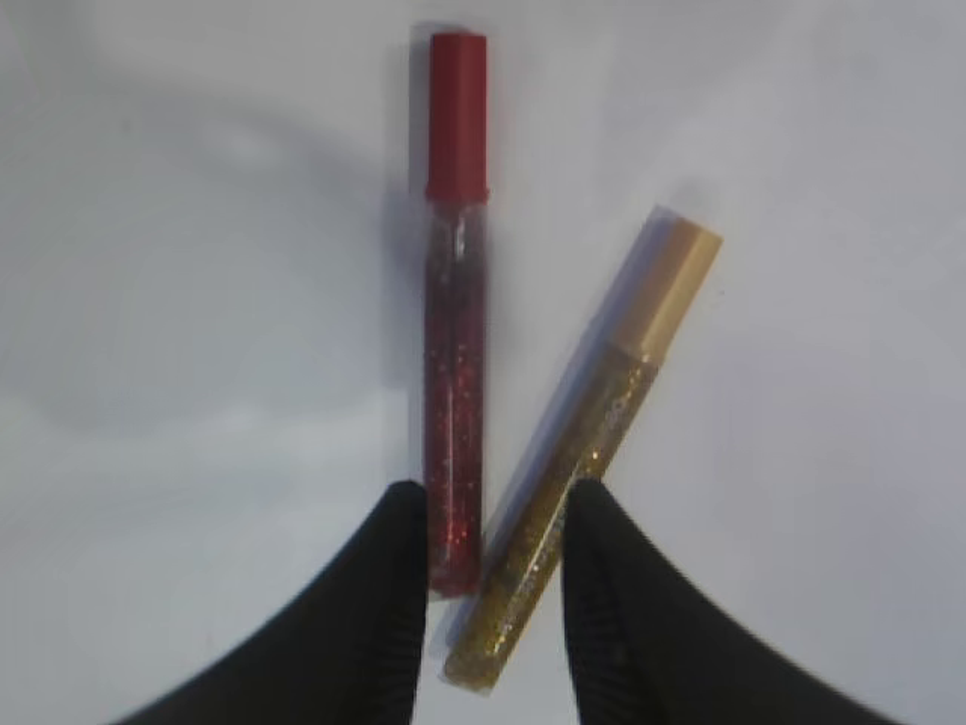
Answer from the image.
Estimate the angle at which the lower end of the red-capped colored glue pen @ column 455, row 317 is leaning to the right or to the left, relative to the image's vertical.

0 degrees

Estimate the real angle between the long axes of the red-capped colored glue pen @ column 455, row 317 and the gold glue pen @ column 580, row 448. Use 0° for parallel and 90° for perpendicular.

23 degrees

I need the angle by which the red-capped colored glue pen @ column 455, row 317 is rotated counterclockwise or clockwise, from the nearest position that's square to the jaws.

0 degrees

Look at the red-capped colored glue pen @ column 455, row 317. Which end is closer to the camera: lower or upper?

the upper end

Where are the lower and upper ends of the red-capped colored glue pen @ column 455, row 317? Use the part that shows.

column 453, row 595 and column 457, row 33

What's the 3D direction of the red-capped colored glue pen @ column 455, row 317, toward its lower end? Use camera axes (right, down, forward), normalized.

[-0.02, 0.95, 0.30]

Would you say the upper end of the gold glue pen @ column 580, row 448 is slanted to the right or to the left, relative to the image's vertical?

to the right

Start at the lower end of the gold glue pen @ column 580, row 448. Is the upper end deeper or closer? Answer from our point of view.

closer

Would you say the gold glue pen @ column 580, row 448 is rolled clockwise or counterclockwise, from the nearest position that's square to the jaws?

clockwise

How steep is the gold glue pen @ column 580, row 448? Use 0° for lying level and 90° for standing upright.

2 degrees

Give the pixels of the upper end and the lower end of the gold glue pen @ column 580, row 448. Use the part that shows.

column 691, row 221 and column 464, row 690

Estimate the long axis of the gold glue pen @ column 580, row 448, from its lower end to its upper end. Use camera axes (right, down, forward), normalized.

[0.40, -0.89, -0.23]

